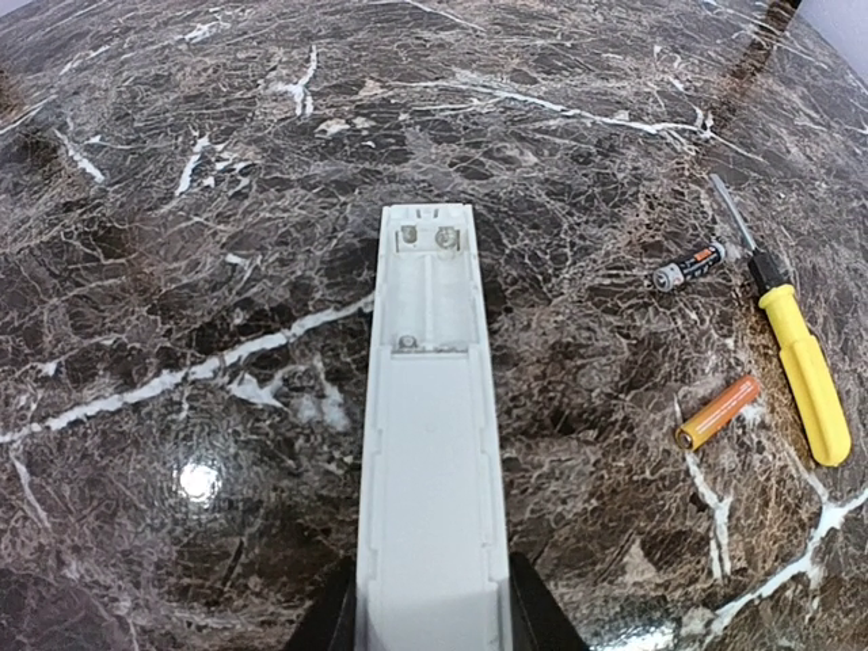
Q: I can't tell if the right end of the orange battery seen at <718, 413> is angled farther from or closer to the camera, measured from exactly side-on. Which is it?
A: farther from the camera
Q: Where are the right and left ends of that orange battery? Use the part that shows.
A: <756, 378> and <679, 447>
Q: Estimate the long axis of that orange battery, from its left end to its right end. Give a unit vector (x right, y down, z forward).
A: x=0.87, y=-0.43, z=0.23
